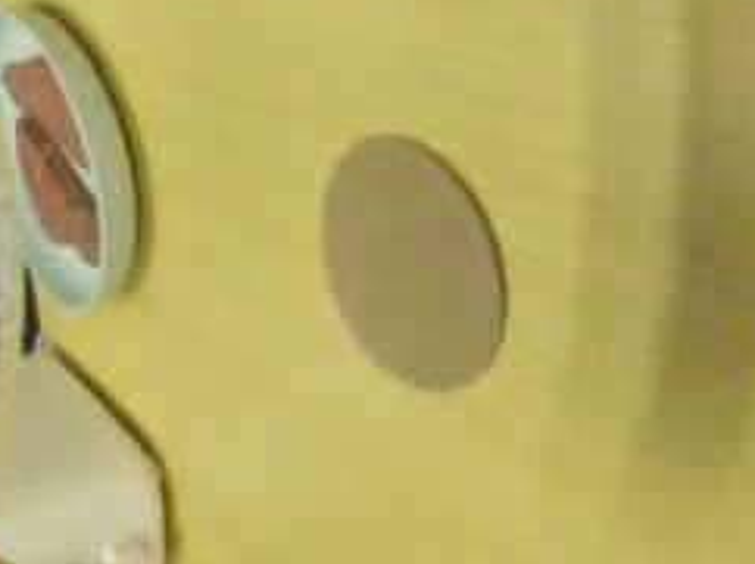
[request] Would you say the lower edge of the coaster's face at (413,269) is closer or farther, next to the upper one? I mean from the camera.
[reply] farther
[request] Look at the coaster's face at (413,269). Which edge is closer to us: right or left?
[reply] the right edge
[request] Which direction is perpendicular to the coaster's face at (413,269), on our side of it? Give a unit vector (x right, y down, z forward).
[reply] (-0.72, 0.35, -0.60)
